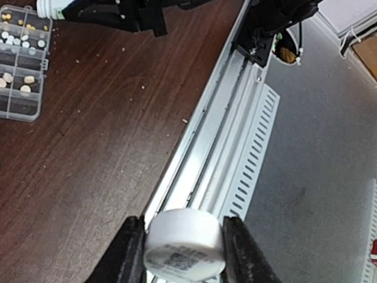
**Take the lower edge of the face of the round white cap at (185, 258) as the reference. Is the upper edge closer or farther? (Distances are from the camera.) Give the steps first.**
Normal (right, down, forward): (-0.02, 0.62, -0.79)
Result: closer

